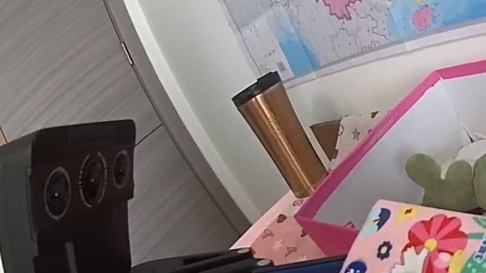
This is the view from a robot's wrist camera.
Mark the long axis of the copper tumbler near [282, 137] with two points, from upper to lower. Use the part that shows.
[252, 81] and [315, 191]
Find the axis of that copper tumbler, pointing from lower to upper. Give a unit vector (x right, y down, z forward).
x=-0.54, y=-0.83, z=-0.17
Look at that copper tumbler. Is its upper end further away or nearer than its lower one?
nearer
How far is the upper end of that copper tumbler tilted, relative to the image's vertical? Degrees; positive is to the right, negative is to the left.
-30
